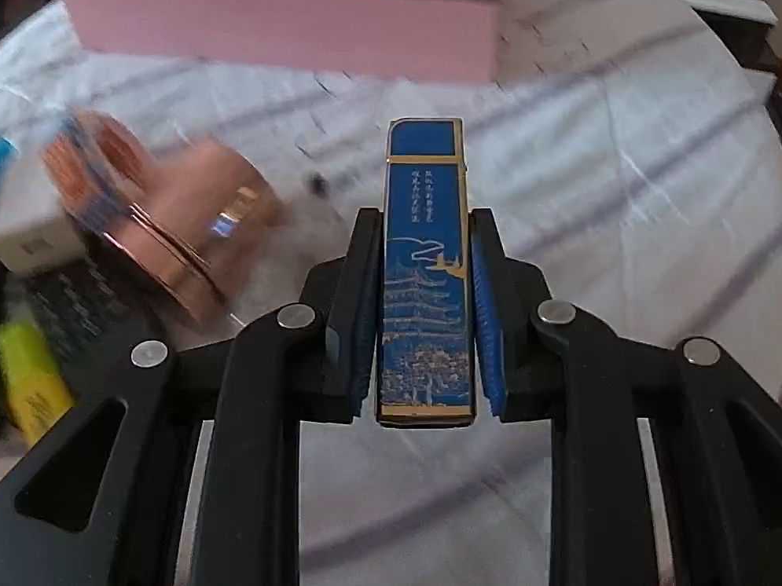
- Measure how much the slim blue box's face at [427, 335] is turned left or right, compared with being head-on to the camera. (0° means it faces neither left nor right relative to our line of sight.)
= left by 2°
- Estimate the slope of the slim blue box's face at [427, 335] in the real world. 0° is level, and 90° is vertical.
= 4°
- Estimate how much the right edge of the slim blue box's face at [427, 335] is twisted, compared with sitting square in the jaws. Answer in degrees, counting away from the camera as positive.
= -3
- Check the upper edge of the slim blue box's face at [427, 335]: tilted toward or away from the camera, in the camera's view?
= away
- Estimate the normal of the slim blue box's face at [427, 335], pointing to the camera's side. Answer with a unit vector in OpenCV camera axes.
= (-0.10, -0.40, -0.91)
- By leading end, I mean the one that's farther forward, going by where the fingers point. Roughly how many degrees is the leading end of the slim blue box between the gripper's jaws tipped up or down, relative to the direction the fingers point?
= up by 27°
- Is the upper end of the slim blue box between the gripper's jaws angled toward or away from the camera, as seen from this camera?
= away
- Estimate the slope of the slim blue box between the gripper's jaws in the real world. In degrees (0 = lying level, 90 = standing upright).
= 1°
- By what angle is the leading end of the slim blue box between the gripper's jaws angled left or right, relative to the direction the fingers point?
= right by 1°
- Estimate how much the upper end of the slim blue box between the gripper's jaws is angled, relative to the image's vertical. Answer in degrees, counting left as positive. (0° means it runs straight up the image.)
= 0
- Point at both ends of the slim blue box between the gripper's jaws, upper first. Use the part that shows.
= [428, 118] and [426, 428]
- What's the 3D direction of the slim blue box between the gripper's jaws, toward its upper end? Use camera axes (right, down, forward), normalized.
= (0.05, -0.90, 0.44)
